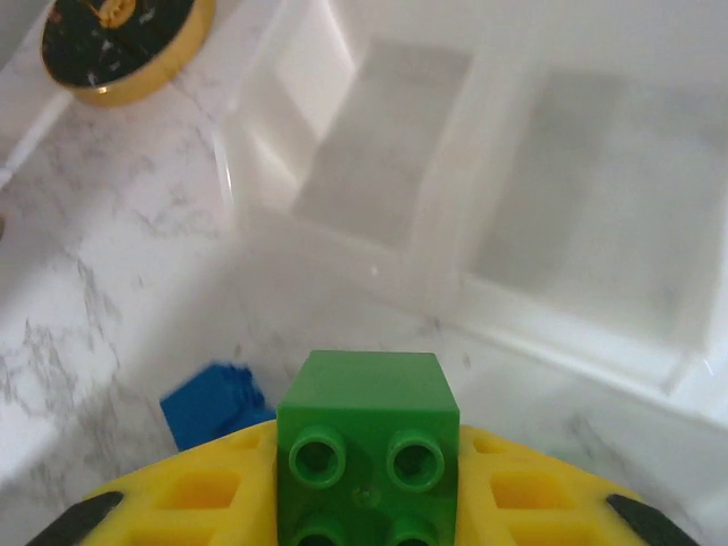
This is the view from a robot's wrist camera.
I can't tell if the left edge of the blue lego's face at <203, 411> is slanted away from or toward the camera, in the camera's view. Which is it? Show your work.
Normal (right, down, forward): x=-0.25, y=-0.28, z=-0.93
Result: Away
